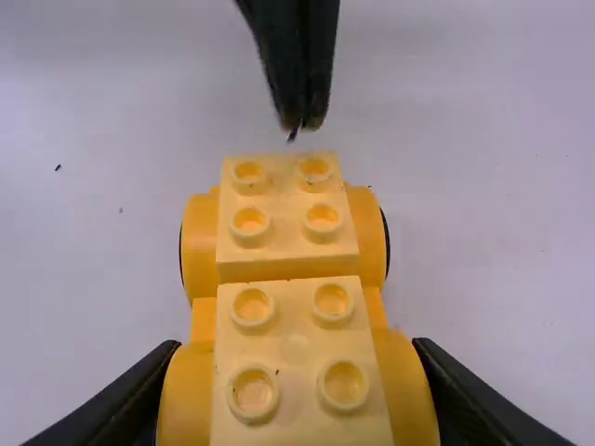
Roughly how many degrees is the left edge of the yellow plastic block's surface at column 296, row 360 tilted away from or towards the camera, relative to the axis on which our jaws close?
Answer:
towards the camera by 3°
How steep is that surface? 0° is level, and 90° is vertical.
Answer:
2°
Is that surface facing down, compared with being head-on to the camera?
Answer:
nope
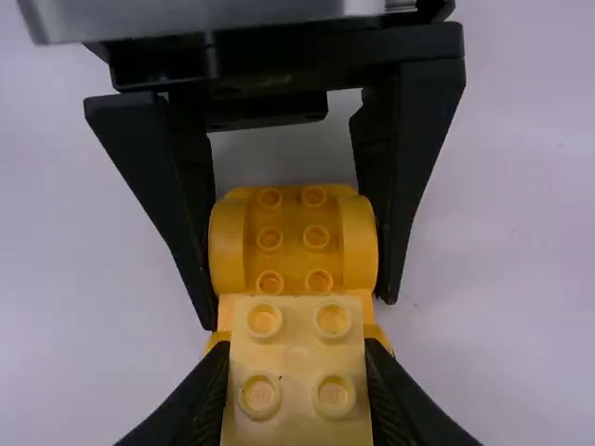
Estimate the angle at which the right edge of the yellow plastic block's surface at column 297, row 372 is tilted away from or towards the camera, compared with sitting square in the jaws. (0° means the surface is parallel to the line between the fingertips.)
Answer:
0°
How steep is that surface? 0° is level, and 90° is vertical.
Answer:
4°
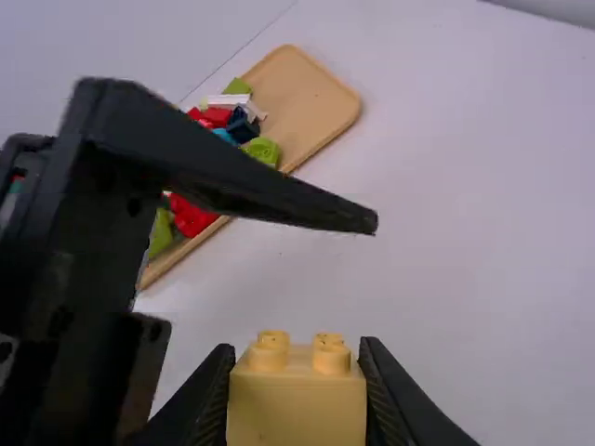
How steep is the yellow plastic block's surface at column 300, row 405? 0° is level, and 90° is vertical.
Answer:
42°
